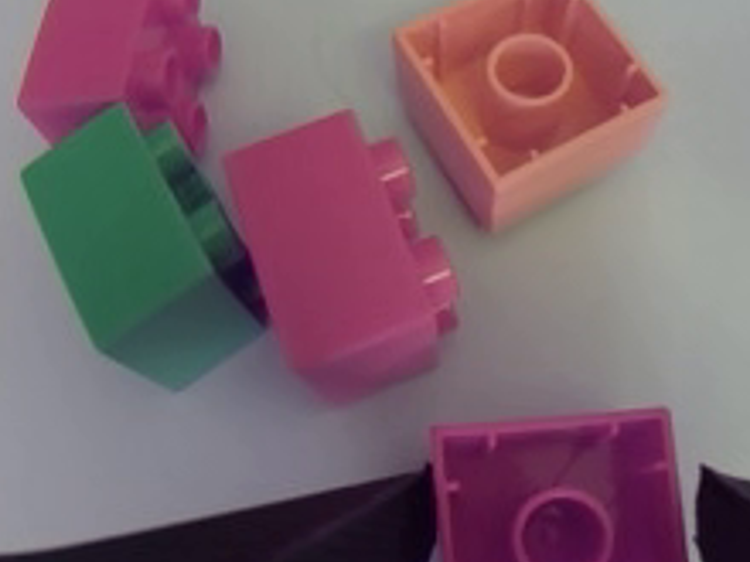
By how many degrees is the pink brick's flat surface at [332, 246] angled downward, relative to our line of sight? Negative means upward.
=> -19
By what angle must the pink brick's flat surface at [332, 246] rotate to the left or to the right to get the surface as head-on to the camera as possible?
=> Turn it 8° right
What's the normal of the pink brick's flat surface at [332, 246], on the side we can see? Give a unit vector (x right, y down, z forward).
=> x=-0.08, y=-0.29, z=-0.95
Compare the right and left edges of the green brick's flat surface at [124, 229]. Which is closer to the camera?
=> Right
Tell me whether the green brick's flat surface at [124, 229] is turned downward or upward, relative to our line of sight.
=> Up
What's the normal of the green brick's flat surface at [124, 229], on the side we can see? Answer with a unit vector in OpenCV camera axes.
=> x=-0.09, y=-0.30, z=-0.95
